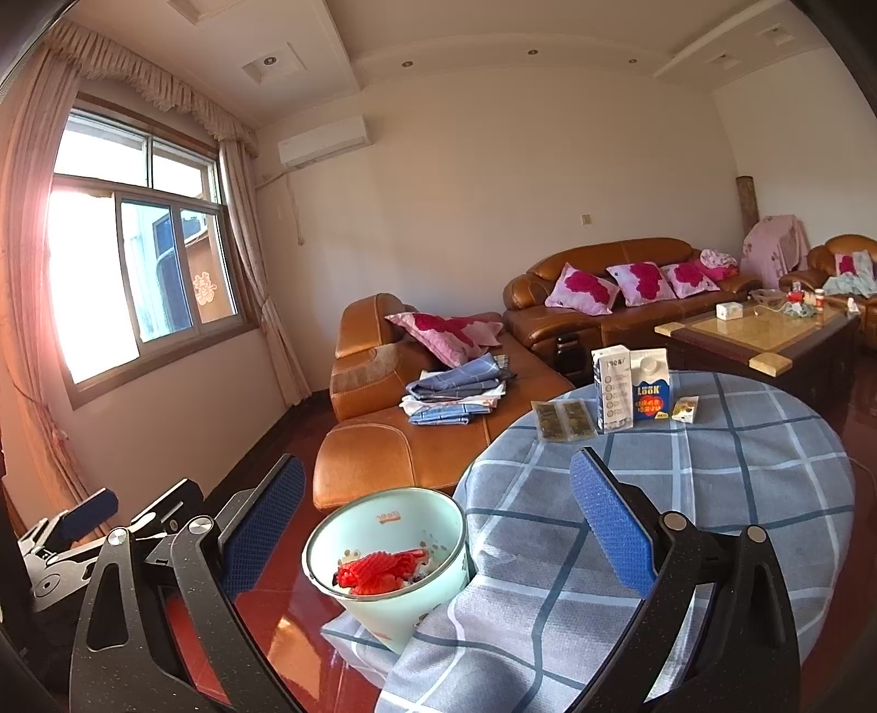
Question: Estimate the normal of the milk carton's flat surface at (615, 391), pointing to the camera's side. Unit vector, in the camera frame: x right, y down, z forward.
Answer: (-0.14, 0.26, -0.96)

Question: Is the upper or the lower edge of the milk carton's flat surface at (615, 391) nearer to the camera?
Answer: The upper edge.

